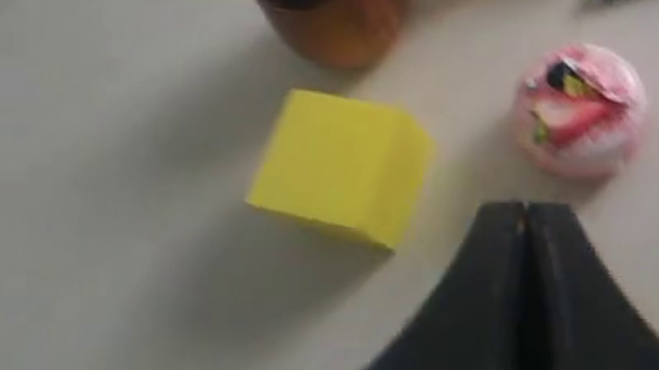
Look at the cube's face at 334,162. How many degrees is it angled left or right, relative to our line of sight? 27° left
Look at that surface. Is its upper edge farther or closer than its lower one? Farther
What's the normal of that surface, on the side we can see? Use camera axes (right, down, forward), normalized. [-0.43, -0.30, -0.85]
